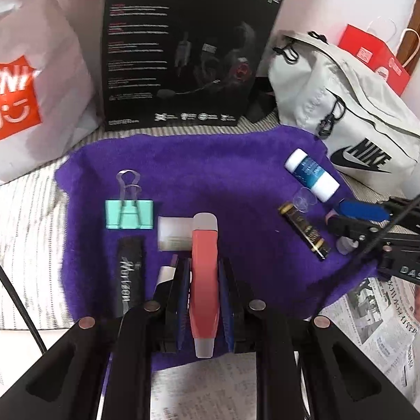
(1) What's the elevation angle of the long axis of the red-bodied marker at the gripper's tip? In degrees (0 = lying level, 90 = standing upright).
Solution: 4 degrees.
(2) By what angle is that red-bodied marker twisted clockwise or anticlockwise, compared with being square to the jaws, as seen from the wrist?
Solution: Clockwise by 1 degree.
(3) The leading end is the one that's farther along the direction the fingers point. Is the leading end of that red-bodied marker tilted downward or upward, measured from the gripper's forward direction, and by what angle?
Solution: Up by 46 degrees.
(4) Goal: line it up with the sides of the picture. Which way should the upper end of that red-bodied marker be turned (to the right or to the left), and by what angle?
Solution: Turn it left by 1 degree.
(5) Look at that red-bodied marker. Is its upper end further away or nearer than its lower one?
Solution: Further away.
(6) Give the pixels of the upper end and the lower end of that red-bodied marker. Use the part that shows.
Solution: (206, 212) and (204, 358)
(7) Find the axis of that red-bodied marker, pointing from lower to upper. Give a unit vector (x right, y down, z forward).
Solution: (0.00, -0.88, 0.48)
